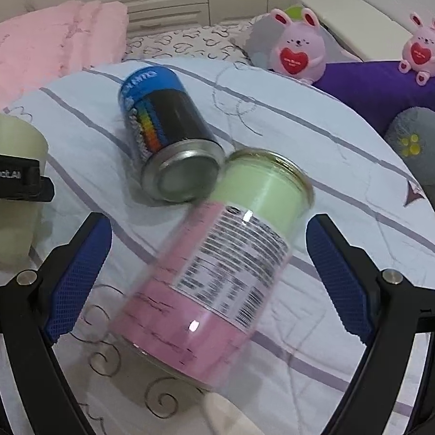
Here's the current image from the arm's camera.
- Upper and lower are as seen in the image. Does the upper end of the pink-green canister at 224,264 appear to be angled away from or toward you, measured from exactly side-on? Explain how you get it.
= Ends: upper 282,156; lower 159,365
Axis, lower to upper (right, down, forward): (0.47, -0.76, 0.44)
Result: away
